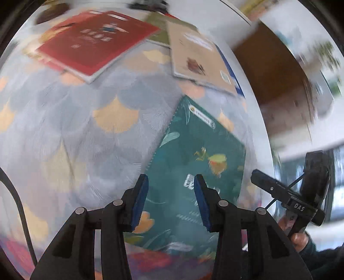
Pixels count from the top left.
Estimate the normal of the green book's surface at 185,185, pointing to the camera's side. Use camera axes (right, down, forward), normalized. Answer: [0.45, -0.28, -0.85]
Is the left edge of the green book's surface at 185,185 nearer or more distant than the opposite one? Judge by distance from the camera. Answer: nearer
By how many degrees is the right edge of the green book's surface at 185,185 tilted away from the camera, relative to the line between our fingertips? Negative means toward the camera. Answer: 25
